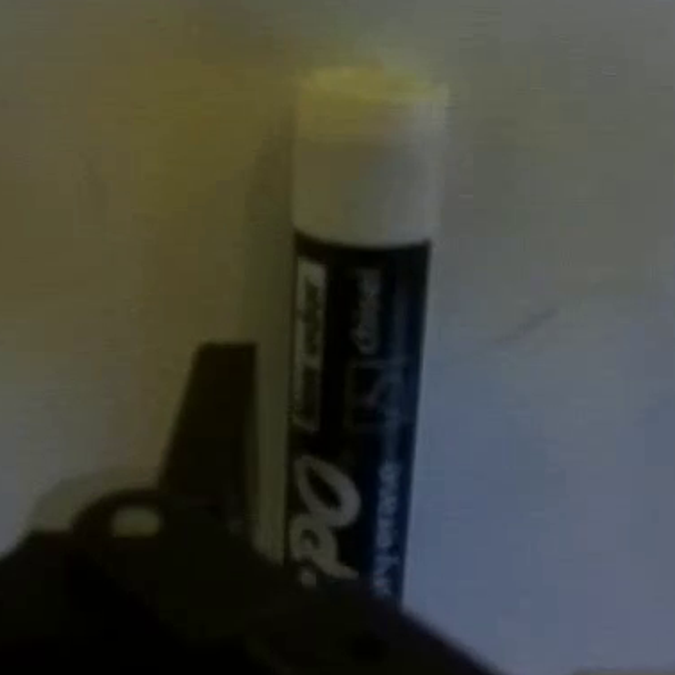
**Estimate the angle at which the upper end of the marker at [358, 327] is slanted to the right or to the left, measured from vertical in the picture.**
Right by 3°.

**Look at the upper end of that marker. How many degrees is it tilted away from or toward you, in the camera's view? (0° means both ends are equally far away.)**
Toward by 21°.

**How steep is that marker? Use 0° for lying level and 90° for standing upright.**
0°.

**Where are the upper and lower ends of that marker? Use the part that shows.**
[370, 69] and [346, 596]

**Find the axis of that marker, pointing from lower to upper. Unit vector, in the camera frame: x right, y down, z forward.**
x=0.04, y=-0.93, z=-0.35

